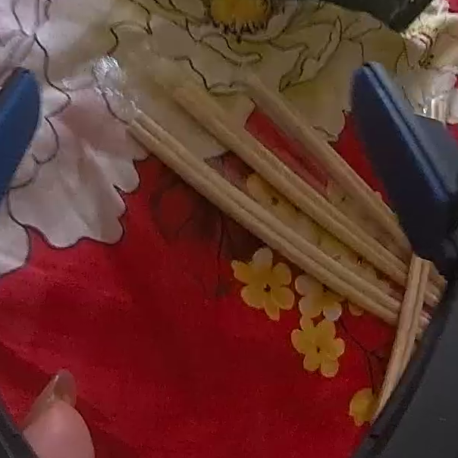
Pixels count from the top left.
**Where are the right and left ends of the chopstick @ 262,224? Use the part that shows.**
400,315 and 131,118

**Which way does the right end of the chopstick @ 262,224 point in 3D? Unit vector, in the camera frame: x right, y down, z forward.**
(0.74, 0.59, 0.32)

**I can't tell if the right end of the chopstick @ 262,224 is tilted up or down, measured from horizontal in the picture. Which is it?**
down

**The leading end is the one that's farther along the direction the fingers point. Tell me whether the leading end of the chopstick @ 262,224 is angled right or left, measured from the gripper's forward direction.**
left

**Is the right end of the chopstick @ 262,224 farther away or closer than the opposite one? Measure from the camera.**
farther away

